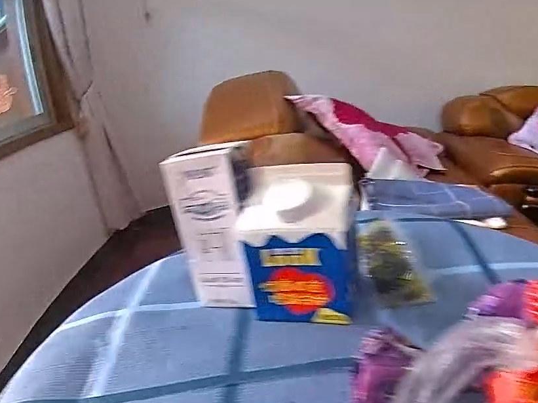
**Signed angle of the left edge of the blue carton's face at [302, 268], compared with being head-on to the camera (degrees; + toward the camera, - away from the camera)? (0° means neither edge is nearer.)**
-14

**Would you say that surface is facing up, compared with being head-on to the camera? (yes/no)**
no

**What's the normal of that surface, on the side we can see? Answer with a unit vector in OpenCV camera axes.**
x=-0.28, y=0.30, z=-0.91

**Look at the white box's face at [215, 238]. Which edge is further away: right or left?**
left

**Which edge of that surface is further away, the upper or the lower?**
lower

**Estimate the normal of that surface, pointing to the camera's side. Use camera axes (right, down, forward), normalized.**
x=-0.41, y=0.29, z=-0.87

